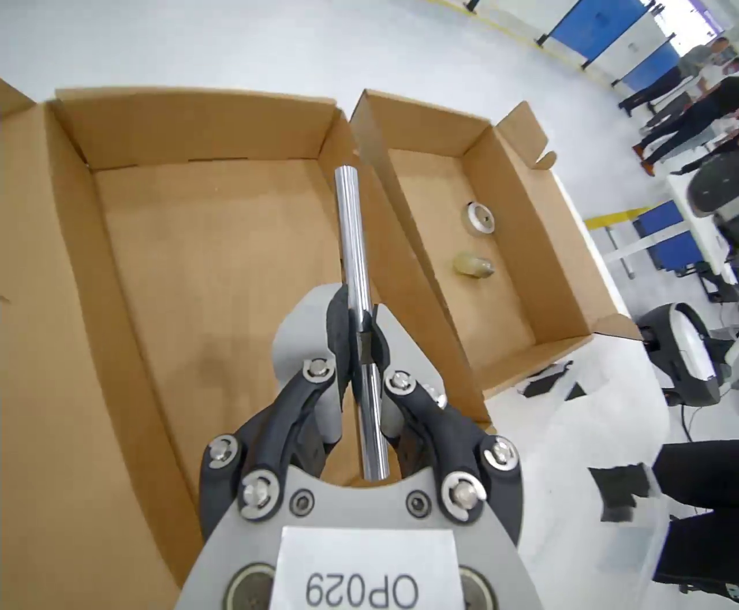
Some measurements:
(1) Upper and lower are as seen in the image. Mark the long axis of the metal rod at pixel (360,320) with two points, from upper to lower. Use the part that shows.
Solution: (344,165) and (376,480)
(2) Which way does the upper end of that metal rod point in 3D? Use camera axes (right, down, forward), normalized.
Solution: x=-0.10, y=-0.99, z=0.10
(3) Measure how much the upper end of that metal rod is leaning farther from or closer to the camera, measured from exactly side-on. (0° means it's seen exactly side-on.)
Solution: farther from the camera by 4°
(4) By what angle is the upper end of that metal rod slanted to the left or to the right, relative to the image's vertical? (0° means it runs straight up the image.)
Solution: to the left by 6°
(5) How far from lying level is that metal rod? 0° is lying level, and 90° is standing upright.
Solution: 9°
